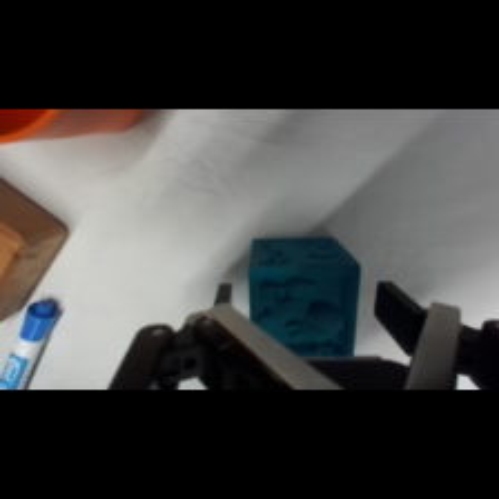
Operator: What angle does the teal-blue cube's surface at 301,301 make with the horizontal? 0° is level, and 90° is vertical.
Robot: 4 degrees.
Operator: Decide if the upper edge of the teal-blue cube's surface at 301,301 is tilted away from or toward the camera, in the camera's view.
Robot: Toward.
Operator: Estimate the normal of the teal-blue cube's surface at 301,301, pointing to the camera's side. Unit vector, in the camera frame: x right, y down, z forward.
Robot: x=-0.06, y=0.21, z=-0.98
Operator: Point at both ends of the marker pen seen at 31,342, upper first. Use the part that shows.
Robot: 50,300 and 9,389
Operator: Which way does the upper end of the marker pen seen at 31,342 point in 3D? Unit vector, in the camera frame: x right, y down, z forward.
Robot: x=0.52, y=-0.83, z=-0.20
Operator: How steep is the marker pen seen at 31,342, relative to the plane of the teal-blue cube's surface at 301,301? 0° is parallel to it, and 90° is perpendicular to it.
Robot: 1 degree.
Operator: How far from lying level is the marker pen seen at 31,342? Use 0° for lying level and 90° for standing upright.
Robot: 3 degrees.
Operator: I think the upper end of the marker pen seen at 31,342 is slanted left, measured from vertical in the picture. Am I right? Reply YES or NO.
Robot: NO
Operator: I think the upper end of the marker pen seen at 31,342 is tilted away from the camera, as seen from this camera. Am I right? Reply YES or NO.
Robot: NO
